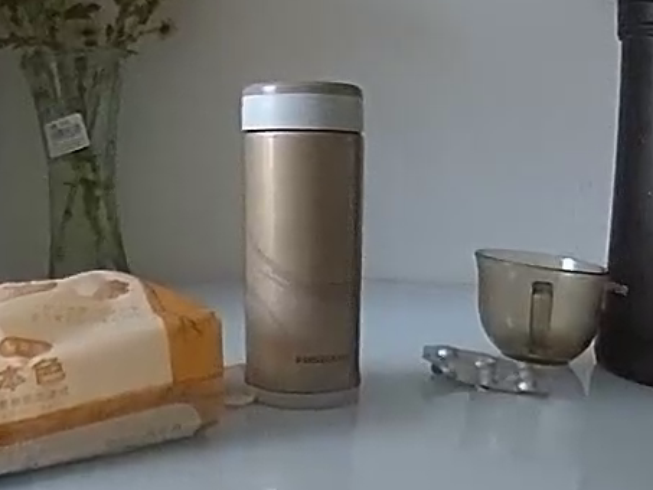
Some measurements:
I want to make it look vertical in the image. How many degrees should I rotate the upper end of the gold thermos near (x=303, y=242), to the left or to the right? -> Turn it 1 degree to the right.
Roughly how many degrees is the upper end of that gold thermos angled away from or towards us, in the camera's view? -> 5 degrees towards us.
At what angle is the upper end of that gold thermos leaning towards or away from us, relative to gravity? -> 1 degree away from us.
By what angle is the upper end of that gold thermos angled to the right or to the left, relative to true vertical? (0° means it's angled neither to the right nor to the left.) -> 2 degrees to the left.
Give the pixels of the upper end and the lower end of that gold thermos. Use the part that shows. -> (x=298, y=81) and (x=305, y=405)
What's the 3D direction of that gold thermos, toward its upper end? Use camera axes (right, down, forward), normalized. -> (0.00, -1.00, -0.09)
